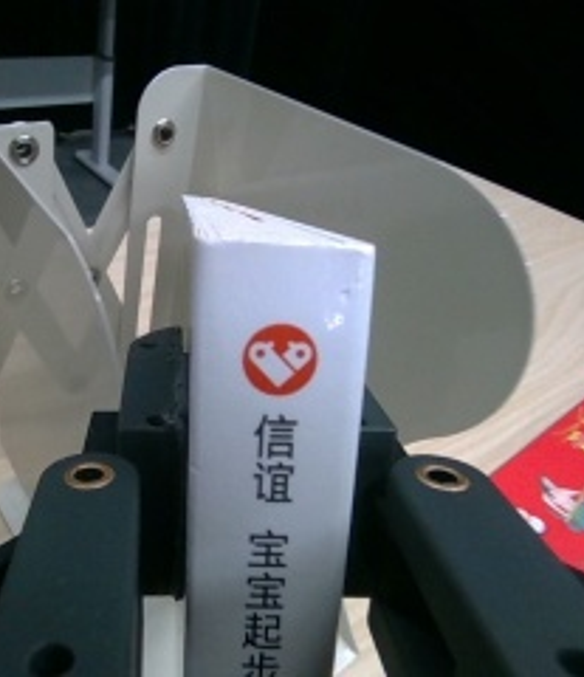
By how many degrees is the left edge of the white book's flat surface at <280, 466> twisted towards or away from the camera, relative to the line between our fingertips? 1 degree away
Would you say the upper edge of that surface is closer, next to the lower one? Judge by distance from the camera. Yes
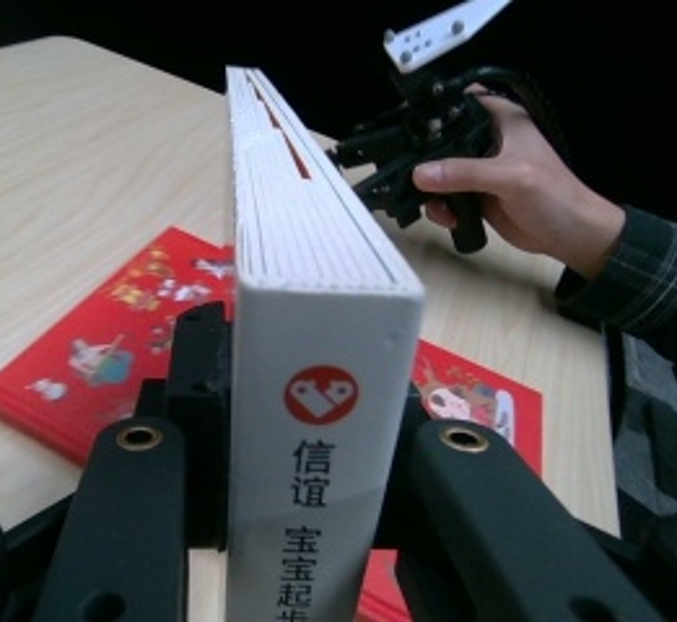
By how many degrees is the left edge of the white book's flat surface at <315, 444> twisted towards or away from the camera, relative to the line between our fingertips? 2 degrees away
